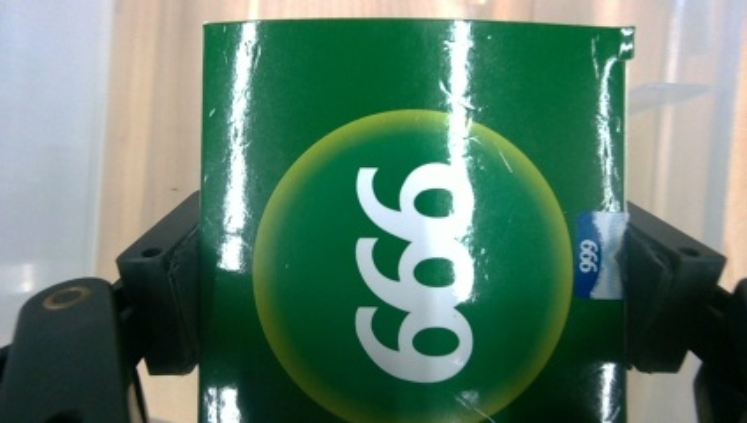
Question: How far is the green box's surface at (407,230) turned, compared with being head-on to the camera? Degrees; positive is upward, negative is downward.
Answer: -5

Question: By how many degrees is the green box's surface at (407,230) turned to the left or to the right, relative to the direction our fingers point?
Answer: 0°

